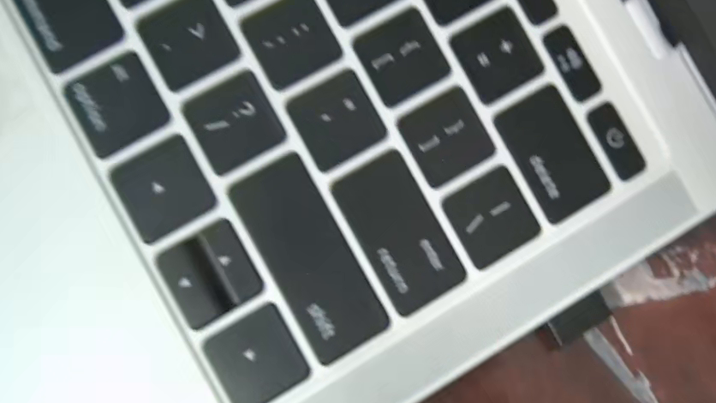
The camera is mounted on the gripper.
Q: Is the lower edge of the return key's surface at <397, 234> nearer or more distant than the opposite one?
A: nearer
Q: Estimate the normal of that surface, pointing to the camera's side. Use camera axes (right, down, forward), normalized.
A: x=-0.16, y=-0.28, z=-0.95
